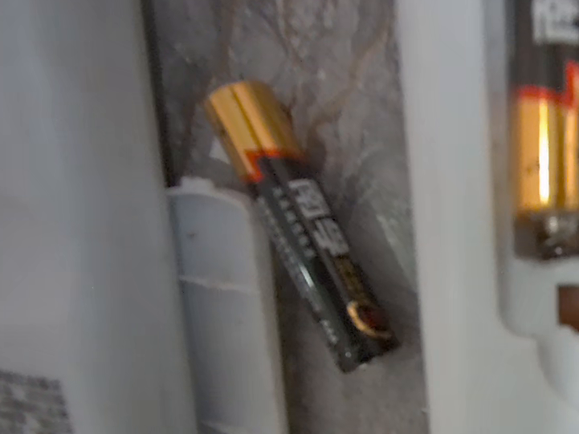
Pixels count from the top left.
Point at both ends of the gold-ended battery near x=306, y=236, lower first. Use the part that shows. x=369, y=361 and x=230, y=84
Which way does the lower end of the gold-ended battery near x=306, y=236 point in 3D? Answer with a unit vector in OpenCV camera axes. x=0.38, y=0.88, z=-0.27
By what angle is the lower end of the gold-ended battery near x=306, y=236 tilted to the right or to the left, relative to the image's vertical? to the right by 27 deg
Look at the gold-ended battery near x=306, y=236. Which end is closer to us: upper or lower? the lower end
